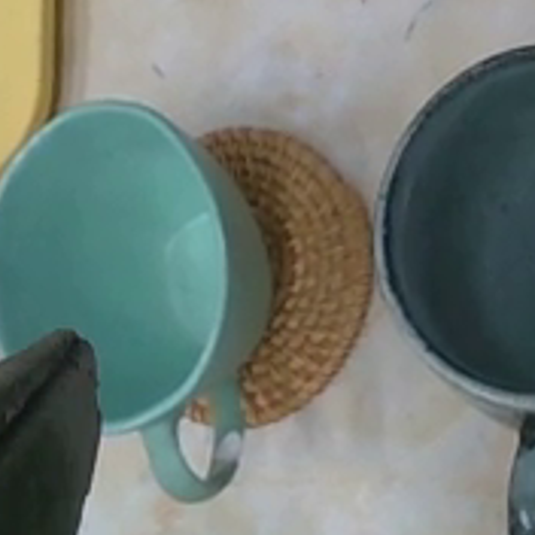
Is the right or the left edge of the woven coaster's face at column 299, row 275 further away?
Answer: Left
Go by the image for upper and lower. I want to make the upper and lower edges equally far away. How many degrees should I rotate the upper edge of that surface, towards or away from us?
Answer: Turn it towards us by 7 deg
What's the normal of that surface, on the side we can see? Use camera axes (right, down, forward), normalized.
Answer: [-0.54, -0.11, -0.83]
